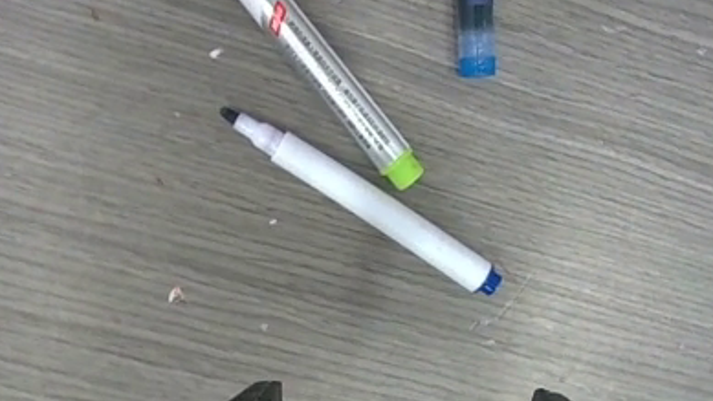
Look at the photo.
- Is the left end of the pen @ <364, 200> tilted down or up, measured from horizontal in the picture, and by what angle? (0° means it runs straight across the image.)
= 33° up.
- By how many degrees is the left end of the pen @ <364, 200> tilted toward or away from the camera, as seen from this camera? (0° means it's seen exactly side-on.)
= 5° toward the camera.
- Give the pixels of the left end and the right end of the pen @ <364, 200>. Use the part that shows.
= <222, 108> and <498, 286>
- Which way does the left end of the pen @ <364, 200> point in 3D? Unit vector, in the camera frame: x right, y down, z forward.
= (-0.84, -0.54, -0.07)
